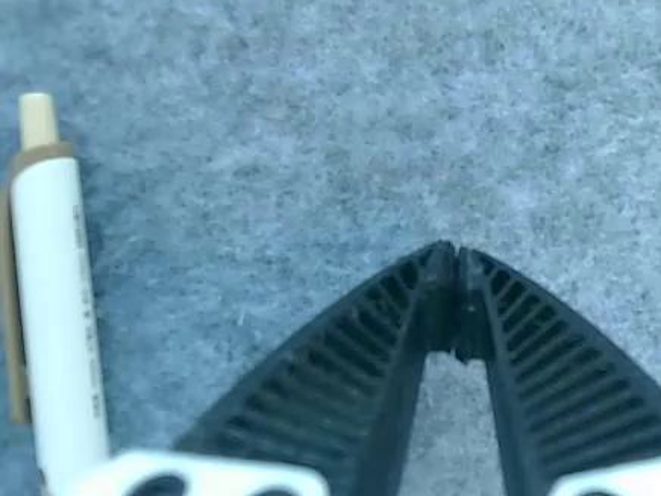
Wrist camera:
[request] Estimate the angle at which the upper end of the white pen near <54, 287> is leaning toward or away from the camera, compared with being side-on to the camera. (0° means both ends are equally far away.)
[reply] Toward the camera by 1 degree
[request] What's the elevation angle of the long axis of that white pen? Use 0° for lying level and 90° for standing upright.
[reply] 3 degrees
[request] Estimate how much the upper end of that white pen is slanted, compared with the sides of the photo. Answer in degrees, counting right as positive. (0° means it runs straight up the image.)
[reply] -6
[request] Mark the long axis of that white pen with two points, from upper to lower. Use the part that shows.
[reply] <36, 94> and <77, 490>
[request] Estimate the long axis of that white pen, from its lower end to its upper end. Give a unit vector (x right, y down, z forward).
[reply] x=-0.15, y=-0.99, z=-0.03
